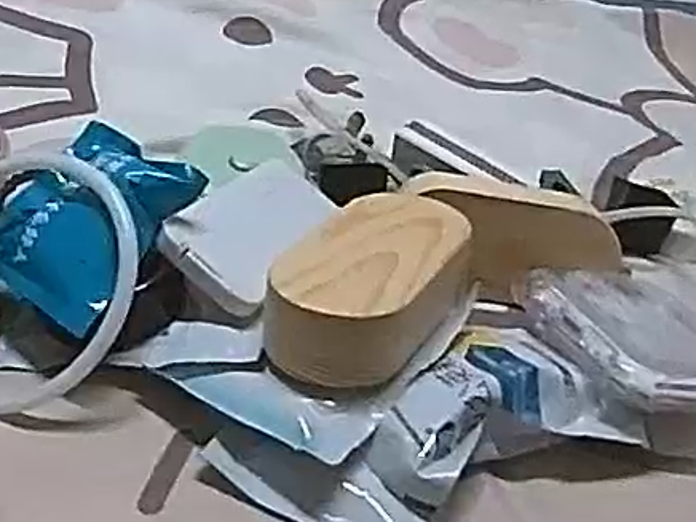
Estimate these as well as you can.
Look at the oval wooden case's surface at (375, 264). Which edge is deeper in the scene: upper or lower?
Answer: The upper edge.
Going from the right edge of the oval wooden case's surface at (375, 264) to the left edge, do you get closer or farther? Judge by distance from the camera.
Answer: Closer.
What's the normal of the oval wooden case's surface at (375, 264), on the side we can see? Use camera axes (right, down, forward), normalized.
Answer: (0.12, -0.87, -0.48)
